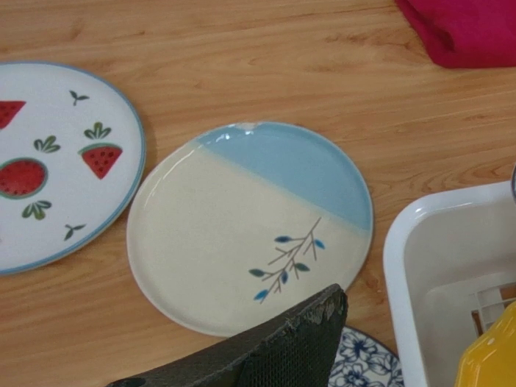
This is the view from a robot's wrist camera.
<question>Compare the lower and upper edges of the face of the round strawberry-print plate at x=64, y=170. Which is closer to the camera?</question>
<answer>lower</answer>
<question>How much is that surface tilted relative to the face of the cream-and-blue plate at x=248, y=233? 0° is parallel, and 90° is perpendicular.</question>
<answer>2°</answer>
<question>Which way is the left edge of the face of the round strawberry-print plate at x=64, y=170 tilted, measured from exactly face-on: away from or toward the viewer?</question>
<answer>away</answer>
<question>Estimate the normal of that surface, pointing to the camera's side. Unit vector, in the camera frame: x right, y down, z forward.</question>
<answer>(-0.27, -0.42, -0.87)</answer>
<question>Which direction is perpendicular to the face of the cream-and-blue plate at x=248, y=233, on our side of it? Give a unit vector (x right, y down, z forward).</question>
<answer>(-0.23, -0.41, -0.88)</answer>
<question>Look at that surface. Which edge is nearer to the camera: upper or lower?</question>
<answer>lower</answer>
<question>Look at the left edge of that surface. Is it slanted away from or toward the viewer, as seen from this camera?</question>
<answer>away</answer>
